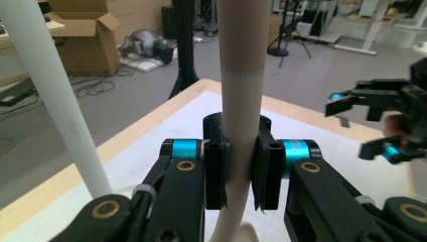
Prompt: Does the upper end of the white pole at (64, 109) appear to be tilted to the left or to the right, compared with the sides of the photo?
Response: Left.

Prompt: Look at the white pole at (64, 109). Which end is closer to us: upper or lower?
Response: Upper.

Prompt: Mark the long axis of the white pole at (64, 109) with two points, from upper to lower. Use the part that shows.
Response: (11, 0) and (104, 195)

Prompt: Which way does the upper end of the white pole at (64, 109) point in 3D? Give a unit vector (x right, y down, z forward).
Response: [0.01, -0.81, -0.58]

